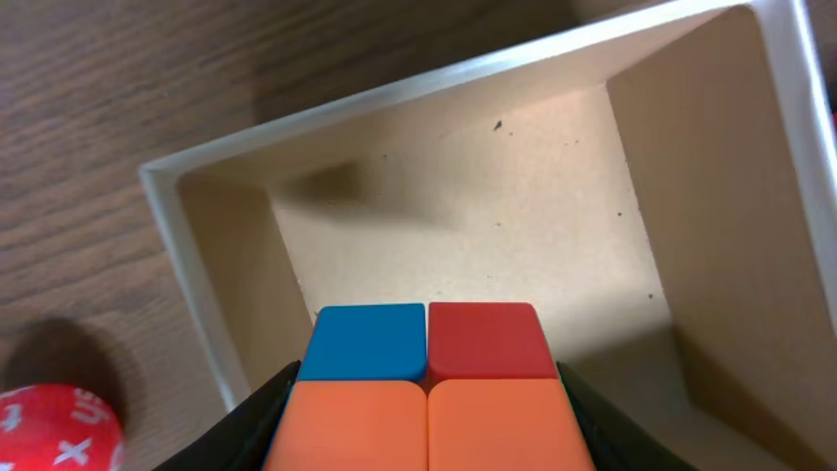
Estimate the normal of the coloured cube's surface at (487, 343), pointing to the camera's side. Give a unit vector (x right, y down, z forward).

(0.01, -0.86, -0.50)

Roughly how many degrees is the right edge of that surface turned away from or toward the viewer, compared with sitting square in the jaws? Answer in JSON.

{"direction": "none", "degrees": 0}

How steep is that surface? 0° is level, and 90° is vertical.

63°.

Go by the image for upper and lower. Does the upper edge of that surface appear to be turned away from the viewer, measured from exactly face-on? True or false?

True.

